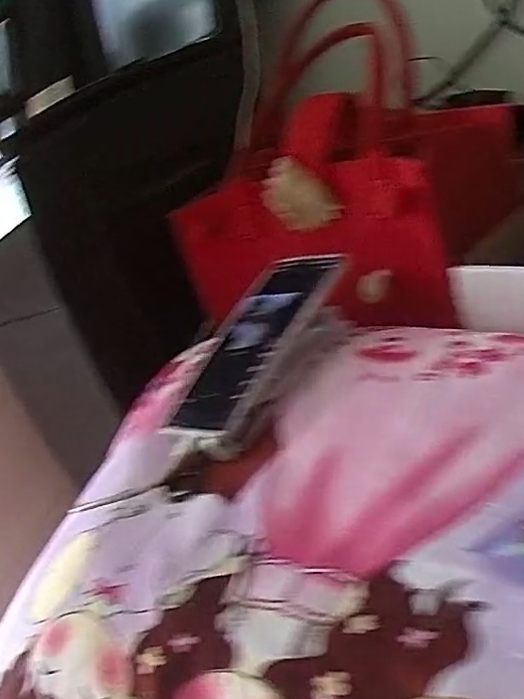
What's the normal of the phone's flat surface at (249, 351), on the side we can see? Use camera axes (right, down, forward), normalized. x=-0.50, y=-0.67, z=-0.55
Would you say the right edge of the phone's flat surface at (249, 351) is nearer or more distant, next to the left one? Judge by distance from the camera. nearer
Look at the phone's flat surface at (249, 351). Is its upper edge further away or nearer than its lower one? further away
